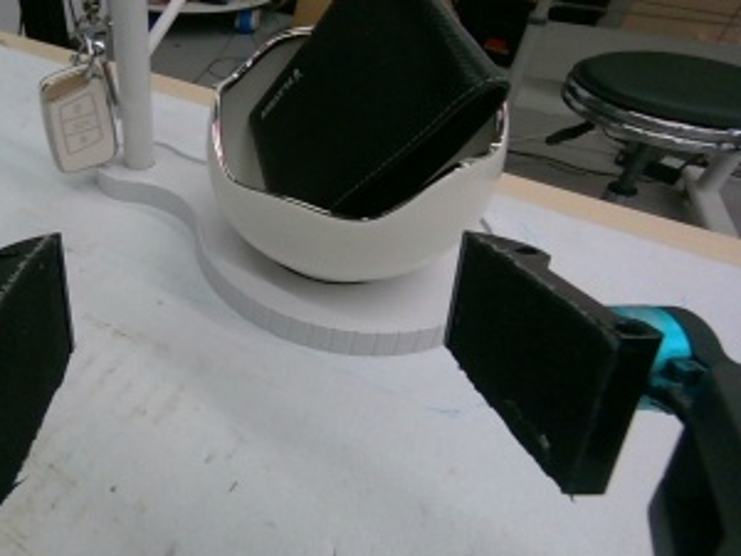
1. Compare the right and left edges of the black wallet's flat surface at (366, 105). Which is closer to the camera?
Right.
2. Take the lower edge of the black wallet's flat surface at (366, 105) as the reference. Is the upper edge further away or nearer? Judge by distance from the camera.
Further away.
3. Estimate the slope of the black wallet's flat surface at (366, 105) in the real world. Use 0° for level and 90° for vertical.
61°.
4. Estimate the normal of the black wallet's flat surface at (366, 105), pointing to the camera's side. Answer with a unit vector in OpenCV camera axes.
(-0.64, -0.20, -0.74)
